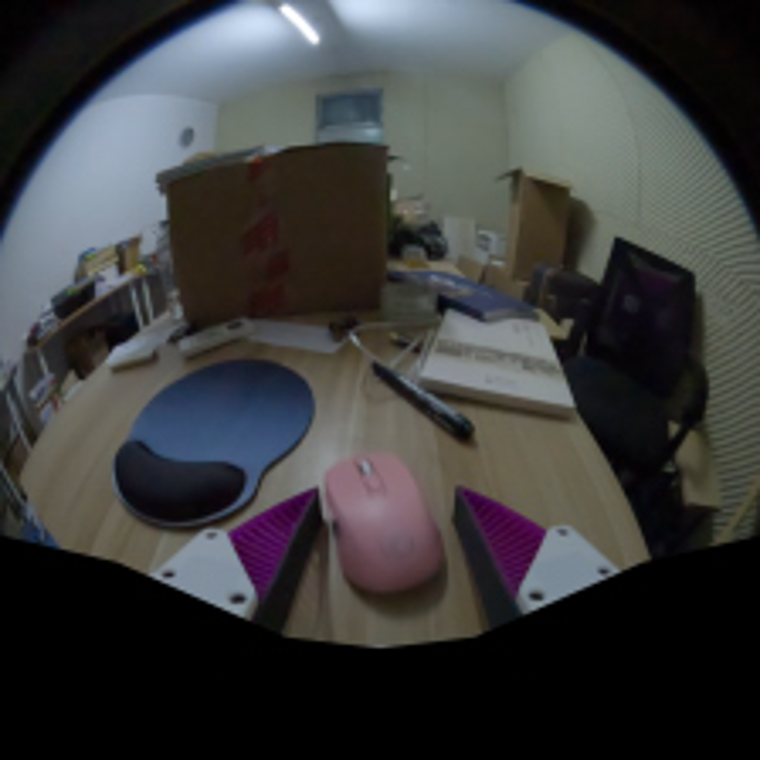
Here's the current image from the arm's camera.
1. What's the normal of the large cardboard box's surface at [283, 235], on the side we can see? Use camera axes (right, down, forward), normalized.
[0.09, 0.55, -0.83]
